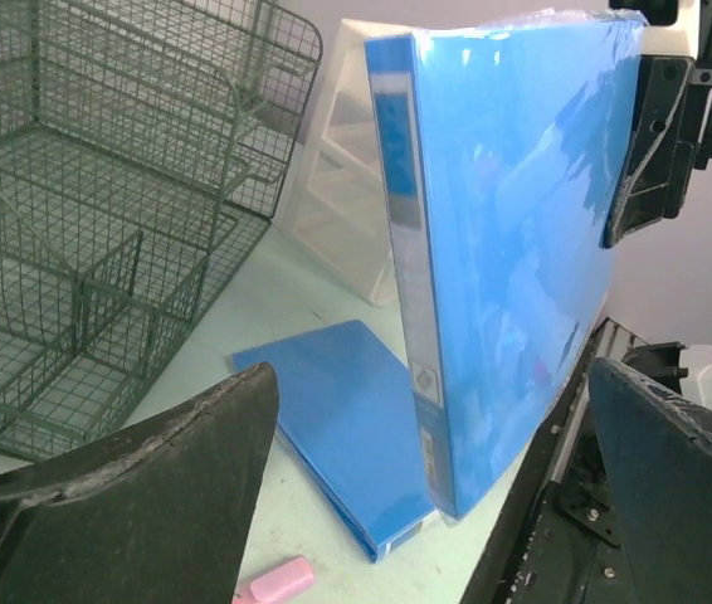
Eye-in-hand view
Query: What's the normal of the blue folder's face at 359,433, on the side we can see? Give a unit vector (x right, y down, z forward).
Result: x=0.27, y=-0.77, z=-0.58
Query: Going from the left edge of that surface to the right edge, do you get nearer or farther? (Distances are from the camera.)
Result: farther
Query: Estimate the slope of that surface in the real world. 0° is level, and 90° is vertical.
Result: 4°
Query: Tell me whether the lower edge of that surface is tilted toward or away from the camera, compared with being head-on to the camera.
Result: toward
